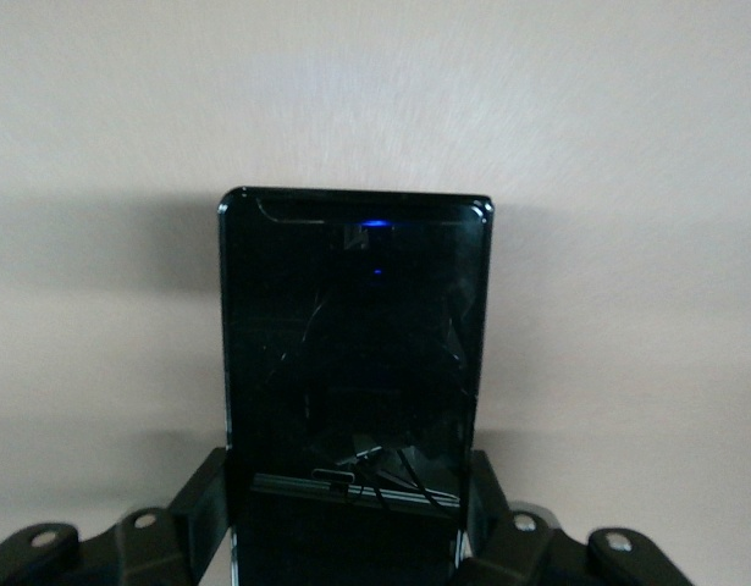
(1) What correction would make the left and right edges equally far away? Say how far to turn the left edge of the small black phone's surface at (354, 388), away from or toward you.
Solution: turn it toward me by 6°
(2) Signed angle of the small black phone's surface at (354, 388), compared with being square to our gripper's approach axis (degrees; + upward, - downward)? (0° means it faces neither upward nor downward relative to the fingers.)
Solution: -4
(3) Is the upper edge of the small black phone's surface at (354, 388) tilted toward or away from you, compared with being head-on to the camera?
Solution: toward
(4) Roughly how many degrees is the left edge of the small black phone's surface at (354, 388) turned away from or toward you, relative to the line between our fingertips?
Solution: away by 3°
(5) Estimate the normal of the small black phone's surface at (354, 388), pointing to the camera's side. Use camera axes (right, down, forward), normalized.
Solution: x=-0.06, y=0.18, z=-0.98
